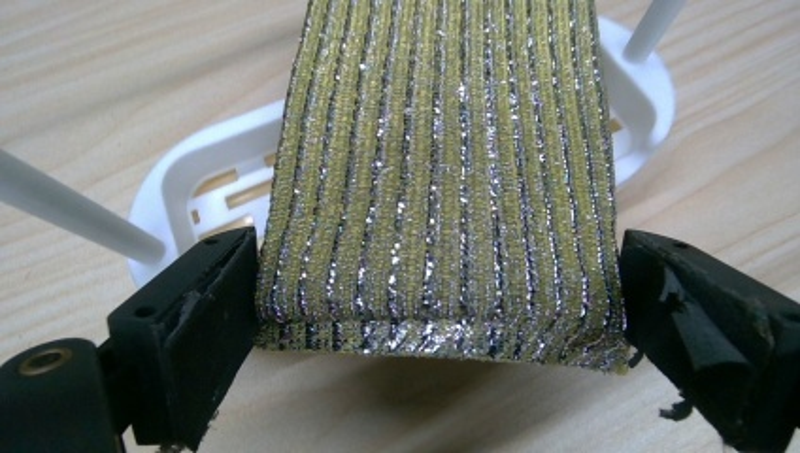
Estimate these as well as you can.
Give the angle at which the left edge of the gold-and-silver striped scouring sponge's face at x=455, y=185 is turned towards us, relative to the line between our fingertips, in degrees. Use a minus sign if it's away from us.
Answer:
-2
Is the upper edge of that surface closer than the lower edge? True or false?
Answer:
false
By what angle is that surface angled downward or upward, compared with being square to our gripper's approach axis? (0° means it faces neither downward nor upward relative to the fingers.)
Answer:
up by 37°
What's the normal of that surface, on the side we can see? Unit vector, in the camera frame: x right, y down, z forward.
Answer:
(-0.04, -0.32, -0.95)
